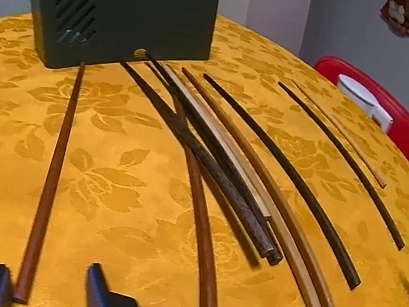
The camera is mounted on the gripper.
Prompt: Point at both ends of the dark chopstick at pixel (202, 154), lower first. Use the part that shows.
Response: (269, 255) and (120, 63)

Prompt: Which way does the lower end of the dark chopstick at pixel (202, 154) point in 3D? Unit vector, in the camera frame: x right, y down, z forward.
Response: [0.48, 0.58, -0.65]

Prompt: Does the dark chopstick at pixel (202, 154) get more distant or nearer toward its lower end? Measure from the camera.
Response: nearer

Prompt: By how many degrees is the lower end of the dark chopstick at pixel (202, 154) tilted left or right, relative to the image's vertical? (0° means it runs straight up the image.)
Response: 38 degrees right

